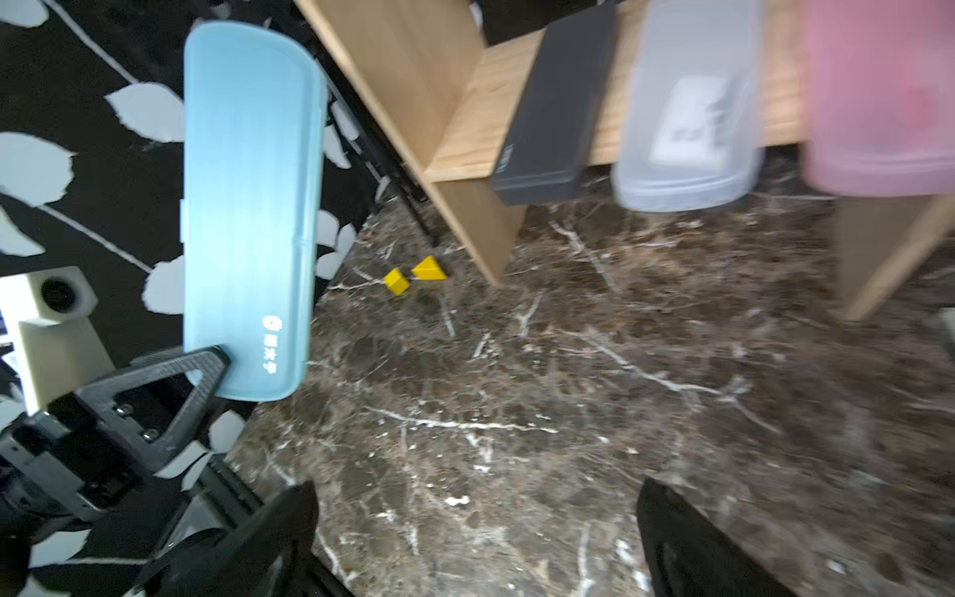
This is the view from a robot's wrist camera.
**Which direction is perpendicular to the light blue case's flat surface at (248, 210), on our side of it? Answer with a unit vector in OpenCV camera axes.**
x=0.18, y=0.21, z=-0.96

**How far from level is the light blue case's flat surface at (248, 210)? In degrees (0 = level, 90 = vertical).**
57 degrees.

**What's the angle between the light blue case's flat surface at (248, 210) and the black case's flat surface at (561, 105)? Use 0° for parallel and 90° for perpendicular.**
57 degrees.

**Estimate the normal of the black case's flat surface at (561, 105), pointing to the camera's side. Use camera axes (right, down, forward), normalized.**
x=-0.43, y=-0.50, z=-0.76

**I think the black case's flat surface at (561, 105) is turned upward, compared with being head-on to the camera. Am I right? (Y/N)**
Y

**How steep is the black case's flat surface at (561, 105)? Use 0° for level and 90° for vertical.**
1 degree.

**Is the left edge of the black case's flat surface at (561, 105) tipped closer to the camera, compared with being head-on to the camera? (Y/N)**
N

